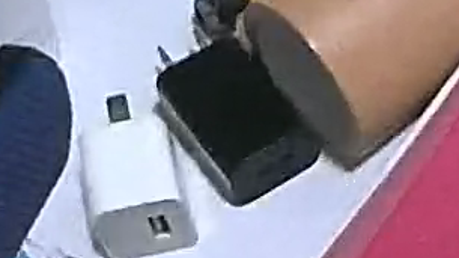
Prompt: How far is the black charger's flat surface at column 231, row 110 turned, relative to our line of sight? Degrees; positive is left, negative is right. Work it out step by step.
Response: Normal (right, down, forward): (-0.19, -0.50, -0.84)
Result: 12

